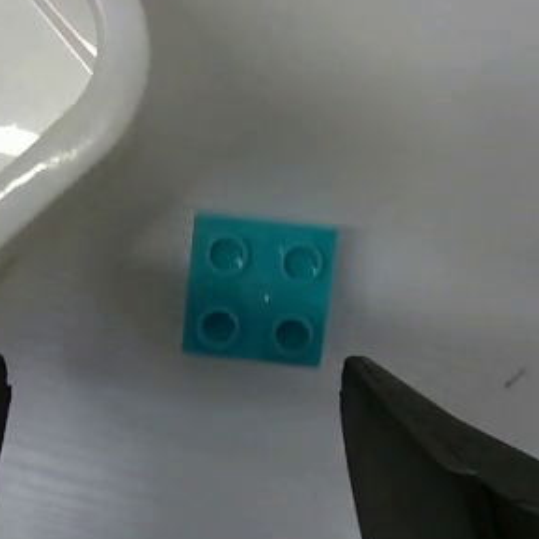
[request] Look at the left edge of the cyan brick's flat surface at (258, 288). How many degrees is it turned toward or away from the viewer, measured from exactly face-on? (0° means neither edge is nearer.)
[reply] Toward by 3 degrees.
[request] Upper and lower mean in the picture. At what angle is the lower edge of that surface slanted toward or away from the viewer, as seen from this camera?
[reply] Away by 5 degrees.
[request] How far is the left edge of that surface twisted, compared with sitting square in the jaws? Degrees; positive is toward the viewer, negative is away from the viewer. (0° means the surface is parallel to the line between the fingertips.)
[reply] -1
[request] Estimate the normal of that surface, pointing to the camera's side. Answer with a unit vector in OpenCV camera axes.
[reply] [0.07, 0.06, -1.00]
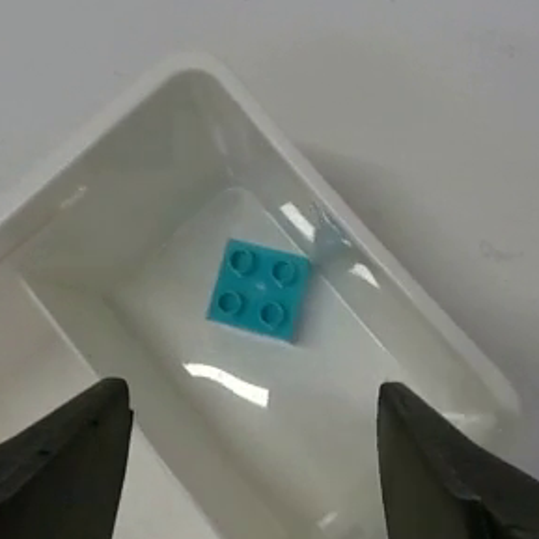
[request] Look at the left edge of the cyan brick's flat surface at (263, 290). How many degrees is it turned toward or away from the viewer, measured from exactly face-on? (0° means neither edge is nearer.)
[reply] Away by 8 degrees.
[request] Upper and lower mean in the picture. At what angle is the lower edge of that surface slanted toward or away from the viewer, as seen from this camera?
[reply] Toward by 8 degrees.
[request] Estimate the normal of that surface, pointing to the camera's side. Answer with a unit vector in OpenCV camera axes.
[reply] [-0.13, -0.17, -0.98]
